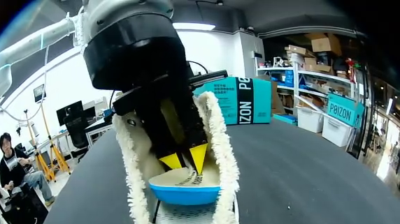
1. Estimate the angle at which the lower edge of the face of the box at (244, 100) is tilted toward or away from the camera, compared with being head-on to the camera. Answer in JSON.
{"direction": "away", "degrees": 6}
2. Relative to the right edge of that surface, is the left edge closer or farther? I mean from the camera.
Closer.
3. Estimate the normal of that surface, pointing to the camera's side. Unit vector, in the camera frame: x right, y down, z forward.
(0.27, 0.14, -0.95)
